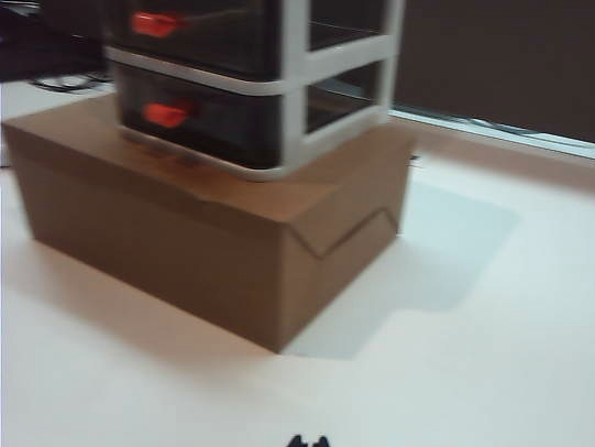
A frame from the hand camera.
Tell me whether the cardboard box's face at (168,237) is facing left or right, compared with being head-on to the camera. left
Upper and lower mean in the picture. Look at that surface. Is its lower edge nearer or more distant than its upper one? more distant
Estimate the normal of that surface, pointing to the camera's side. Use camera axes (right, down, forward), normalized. (-0.54, 0.37, -0.75)
